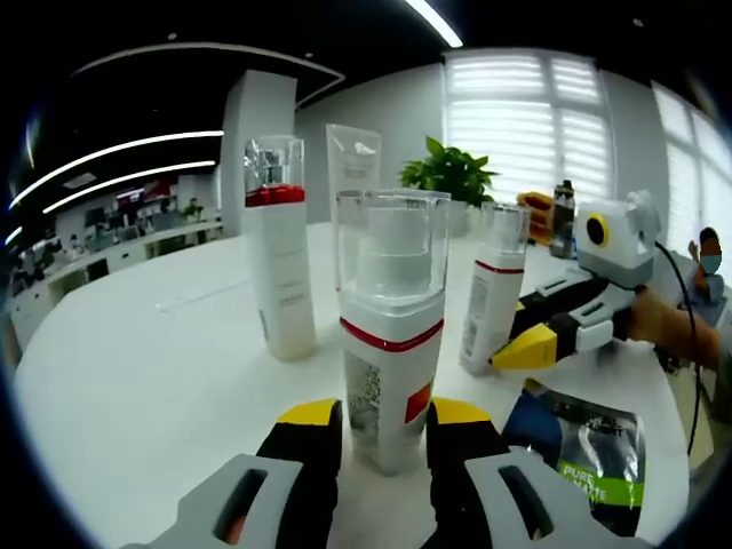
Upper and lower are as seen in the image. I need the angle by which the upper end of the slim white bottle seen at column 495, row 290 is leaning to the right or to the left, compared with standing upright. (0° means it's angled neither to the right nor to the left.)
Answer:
2° right
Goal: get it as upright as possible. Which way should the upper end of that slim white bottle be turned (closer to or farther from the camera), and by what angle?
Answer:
0°
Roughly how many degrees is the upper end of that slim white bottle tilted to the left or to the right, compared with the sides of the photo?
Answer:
13° right
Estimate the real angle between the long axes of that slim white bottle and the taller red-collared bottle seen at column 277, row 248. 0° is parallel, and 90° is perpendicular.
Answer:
5°
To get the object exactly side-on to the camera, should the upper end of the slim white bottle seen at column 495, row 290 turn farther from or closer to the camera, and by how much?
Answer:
turn it 21° farther from the camera
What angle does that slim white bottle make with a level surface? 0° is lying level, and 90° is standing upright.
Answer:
88°
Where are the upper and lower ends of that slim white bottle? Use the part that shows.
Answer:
column 509, row 204 and column 471, row 373
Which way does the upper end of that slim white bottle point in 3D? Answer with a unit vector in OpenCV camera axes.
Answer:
(0.03, -0.95, -0.32)
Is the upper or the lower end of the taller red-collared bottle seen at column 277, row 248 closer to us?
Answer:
upper
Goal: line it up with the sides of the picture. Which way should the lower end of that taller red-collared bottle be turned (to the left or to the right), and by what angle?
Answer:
turn it 5° left
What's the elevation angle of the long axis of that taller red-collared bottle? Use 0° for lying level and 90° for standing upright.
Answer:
87°
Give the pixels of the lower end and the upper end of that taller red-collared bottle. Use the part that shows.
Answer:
column 294, row 359 and column 275, row 136
